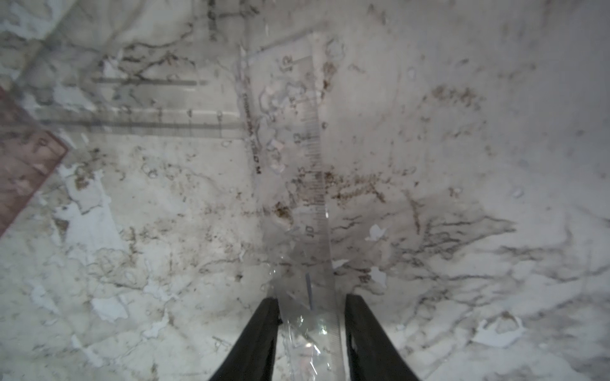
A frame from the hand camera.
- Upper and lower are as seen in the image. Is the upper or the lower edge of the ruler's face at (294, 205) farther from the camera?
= the lower edge
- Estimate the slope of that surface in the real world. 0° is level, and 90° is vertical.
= 0 degrees
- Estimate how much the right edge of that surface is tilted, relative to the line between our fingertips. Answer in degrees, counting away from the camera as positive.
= 2
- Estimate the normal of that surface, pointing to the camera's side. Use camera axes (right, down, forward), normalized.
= [0.02, 0.26, -0.97]
